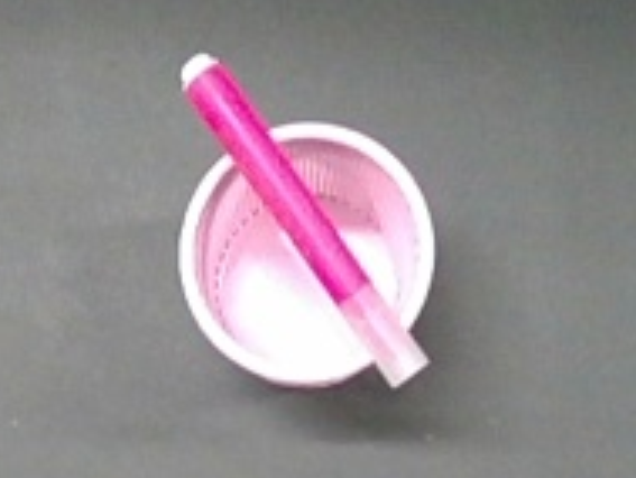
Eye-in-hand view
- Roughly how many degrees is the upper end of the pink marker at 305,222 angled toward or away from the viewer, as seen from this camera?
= 1° away from the viewer.
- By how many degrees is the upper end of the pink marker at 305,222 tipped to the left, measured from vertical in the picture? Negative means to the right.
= 34
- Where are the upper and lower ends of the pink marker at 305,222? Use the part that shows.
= 193,59 and 411,377
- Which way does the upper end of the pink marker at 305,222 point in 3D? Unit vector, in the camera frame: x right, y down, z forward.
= (-0.58, -0.81, 0.00)
